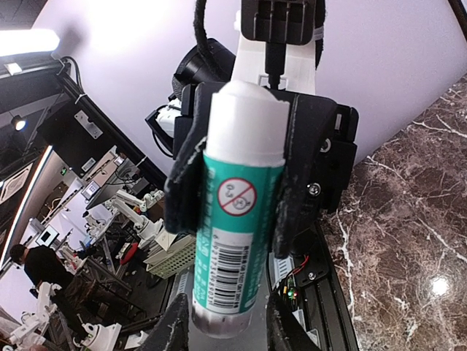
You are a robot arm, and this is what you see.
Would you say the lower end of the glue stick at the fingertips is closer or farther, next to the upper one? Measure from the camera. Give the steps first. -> Ends: lower (219,338); upper (250,82)
Axis, upper to lower (right, down, forward): (-0.10, 0.95, 0.28)
Result: Farther.
